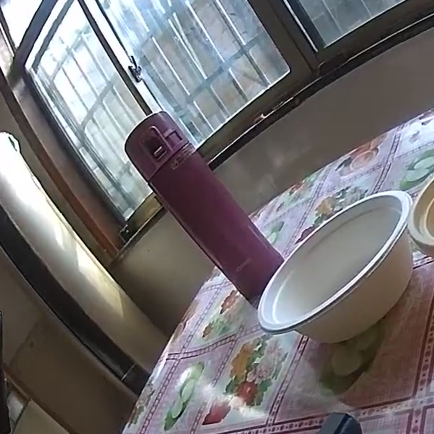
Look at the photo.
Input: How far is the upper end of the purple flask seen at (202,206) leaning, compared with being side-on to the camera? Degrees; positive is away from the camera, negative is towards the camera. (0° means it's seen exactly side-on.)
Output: -6
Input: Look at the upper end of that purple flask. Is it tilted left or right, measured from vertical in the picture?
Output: left
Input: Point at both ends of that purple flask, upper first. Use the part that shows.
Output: (139,123) and (272,286)
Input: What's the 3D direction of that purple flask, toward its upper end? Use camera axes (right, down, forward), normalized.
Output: [-0.67, -0.73, -0.13]
